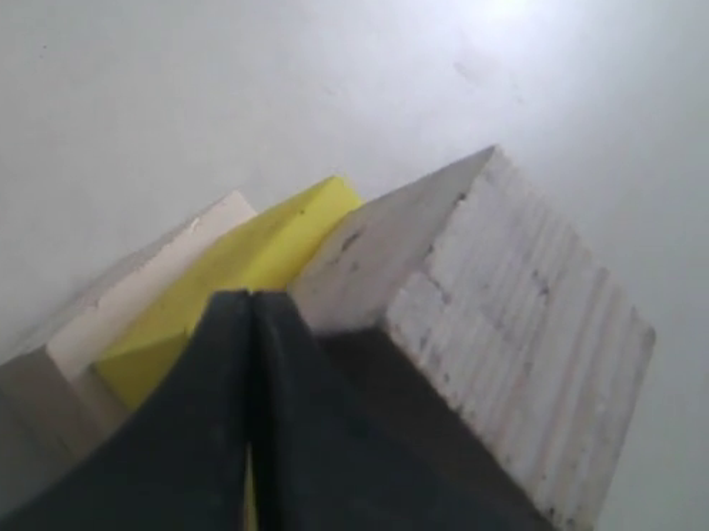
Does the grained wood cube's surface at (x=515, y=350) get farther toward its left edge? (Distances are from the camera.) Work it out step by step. Normal (right, down, forward): (0.59, -0.20, -0.78)
Result: no
